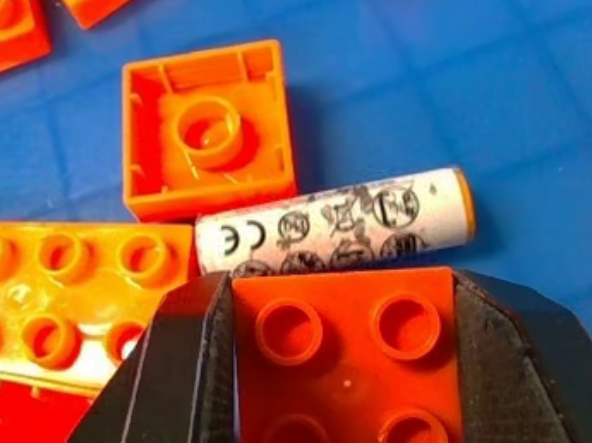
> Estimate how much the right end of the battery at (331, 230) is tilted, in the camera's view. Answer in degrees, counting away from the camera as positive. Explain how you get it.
Ends: right (472, 202); left (197, 256)
Axis, left to right (right, down, forward): x=0.98, y=-0.19, z=0.03
Result: 5
